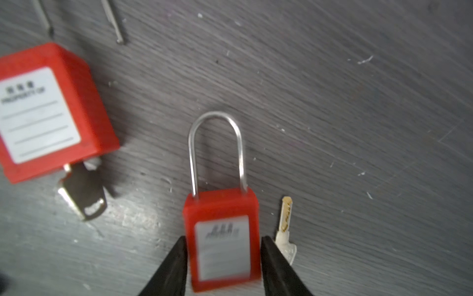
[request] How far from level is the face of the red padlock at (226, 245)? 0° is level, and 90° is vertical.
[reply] 3 degrees
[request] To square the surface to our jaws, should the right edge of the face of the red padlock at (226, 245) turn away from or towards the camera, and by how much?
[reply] Turn it towards the camera by 7 degrees
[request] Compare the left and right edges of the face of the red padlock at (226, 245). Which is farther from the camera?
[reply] Right
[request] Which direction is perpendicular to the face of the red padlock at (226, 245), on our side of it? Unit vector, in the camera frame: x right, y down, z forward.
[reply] (0.19, 0.06, -0.98)
